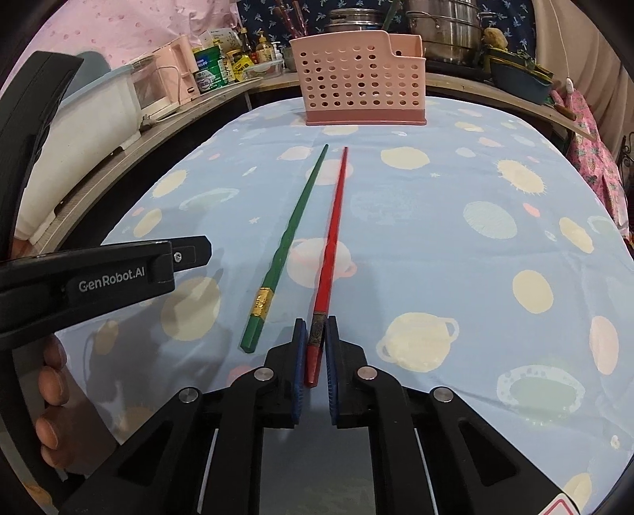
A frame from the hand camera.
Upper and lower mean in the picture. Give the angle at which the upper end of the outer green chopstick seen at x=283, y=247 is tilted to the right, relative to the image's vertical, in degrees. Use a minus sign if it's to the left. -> 22
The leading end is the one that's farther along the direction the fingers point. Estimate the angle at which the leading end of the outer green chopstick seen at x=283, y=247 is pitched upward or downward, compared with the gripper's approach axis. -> Up by 37°
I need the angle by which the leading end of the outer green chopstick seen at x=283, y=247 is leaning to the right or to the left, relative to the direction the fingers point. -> Right by 14°
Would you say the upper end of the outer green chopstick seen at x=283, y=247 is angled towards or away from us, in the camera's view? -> Away
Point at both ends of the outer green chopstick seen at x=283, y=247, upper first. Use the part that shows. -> x=327, y=144 and x=245, y=352
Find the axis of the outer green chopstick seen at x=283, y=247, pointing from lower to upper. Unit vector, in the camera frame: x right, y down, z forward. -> [0.20, -0.75, 0.63]
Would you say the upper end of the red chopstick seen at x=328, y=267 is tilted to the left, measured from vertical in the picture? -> No
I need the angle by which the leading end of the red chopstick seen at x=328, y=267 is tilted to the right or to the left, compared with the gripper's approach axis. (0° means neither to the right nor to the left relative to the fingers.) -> Right by 10°
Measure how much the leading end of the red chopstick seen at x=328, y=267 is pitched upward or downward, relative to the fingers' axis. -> Up by 36°
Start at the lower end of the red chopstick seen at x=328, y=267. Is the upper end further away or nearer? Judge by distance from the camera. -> Further away
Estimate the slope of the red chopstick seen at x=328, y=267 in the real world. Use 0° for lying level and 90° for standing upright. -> 1°
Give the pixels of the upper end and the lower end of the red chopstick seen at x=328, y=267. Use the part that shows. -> x=346, y=146 and x=308, y=387
